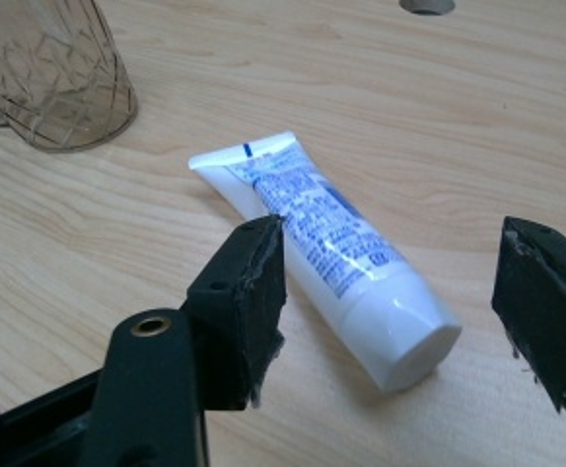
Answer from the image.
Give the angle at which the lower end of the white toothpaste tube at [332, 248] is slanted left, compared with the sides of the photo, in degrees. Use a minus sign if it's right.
-39
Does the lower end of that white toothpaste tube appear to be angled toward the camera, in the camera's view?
Yep
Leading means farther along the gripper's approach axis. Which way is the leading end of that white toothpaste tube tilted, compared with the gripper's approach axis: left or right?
Left
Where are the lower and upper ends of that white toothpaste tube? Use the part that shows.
[431, 369] and [231, 125]
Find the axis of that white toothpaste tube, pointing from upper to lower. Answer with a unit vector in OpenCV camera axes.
[0.43, 0.60, -0.68]
